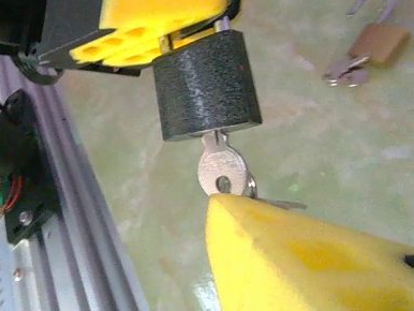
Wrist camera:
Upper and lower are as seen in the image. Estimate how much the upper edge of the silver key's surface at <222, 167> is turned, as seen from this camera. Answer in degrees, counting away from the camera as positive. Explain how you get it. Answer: Normal (right, down, forward): [-0.60, 0.04, -0.80]
Result: -4
